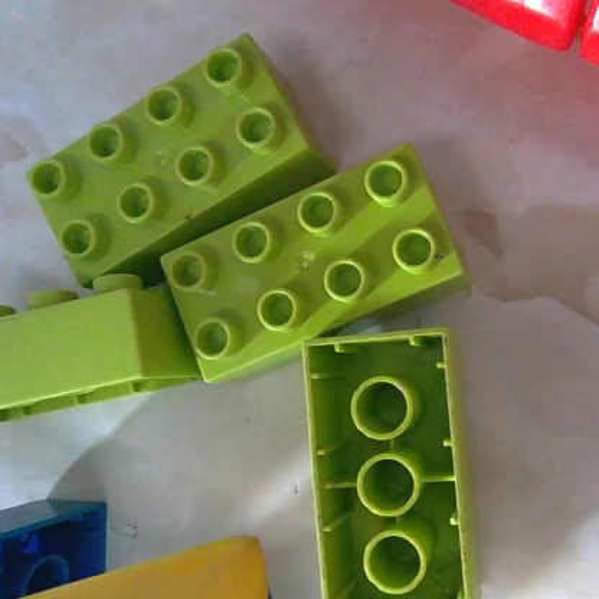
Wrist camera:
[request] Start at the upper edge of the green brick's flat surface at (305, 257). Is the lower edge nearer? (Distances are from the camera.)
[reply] Yes.
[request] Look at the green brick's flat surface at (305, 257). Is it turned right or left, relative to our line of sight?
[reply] Left.
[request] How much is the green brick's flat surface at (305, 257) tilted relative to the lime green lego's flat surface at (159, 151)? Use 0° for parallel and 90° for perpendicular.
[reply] 1°.
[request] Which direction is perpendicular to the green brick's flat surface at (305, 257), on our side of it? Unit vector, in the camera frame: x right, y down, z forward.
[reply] [-0.37, -0.12, -0.92]
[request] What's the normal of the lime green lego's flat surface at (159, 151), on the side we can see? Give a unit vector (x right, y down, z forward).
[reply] [-0.37, -0.12, -0.92]
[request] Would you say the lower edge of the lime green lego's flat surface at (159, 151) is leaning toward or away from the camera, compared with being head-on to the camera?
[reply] Toward.
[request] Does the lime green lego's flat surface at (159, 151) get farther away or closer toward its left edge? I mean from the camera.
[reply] Farther away.
